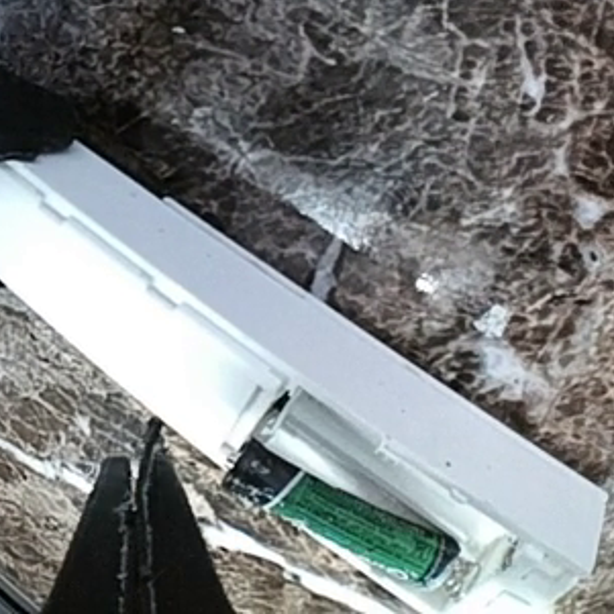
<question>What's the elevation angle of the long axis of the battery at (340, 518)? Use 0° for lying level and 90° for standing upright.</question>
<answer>4°</answer>
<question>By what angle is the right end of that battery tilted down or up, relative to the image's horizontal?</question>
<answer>down by 26°</answer>
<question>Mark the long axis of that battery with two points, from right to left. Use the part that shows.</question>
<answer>(450, 569) and (233, 463)</answer>
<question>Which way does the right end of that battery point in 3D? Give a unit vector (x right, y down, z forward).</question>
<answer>[0.89, 0.42, -0.16]</answer>
